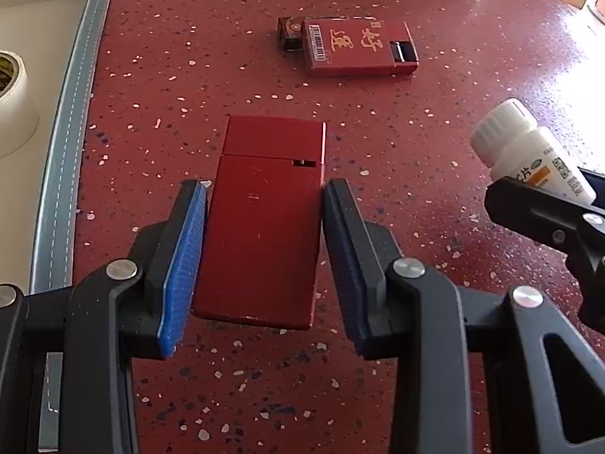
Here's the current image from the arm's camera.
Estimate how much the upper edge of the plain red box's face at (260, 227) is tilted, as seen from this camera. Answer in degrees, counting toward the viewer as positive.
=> -17
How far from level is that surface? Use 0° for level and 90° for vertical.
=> 14 deg
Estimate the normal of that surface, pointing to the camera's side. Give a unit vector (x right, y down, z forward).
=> (0.07, -0.29, -0.96)
